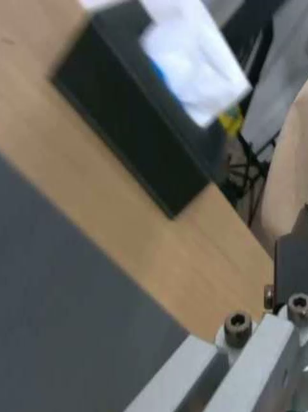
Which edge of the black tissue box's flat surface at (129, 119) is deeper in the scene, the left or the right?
left
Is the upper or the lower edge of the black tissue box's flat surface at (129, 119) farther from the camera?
lower
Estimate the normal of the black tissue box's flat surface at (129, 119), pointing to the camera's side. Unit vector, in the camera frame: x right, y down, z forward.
[-0.31, 0.51, -0.80]
